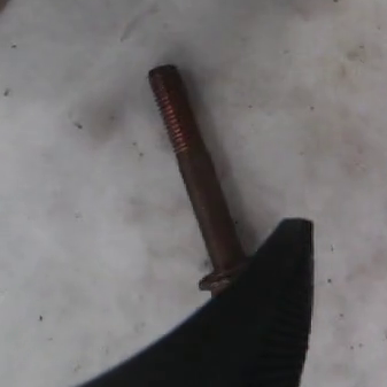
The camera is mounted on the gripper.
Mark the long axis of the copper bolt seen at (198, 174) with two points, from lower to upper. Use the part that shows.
(236, 284) and (160, 66)
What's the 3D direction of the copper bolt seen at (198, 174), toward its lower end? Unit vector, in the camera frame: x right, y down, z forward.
x=0.34, y=0.94, z=0.04
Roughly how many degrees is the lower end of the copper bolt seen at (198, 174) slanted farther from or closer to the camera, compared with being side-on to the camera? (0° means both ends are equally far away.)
1° farther
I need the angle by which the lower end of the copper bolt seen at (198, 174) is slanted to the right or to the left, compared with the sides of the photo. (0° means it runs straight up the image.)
19° right
